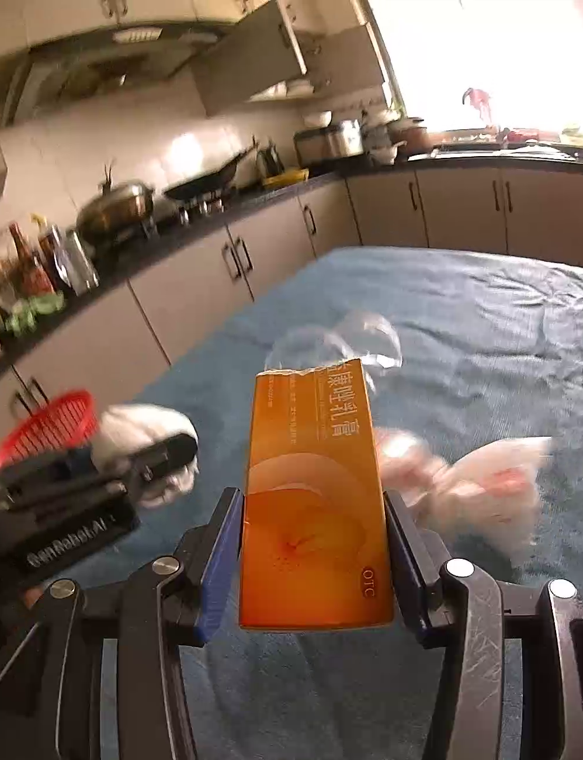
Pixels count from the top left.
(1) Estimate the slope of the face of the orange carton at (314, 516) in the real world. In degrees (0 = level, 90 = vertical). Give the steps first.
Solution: Normal (right, down, forward): (-0.18, -0.65, -0.74)
Up: (-0.28, -0.78, -0.56)
Result: 14 deg.
